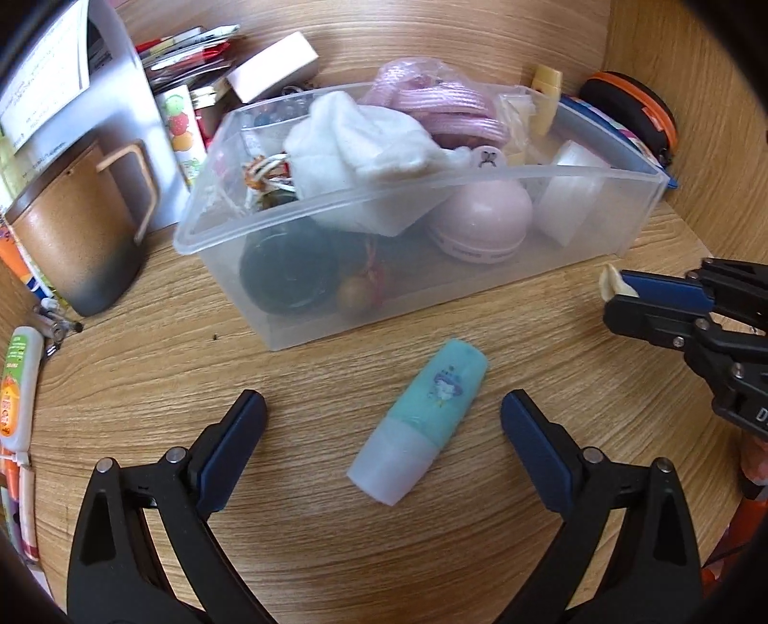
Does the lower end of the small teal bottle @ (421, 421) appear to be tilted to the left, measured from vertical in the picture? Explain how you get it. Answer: Ends: lower (367, 494); upper (471, 345)
Result: yep
